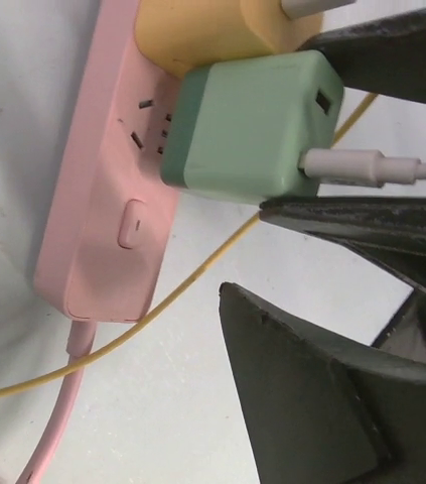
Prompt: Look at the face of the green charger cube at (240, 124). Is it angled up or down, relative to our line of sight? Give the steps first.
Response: Normal (right, down, forward): (-0.49, -0.13, -0.86)
Result: Up.

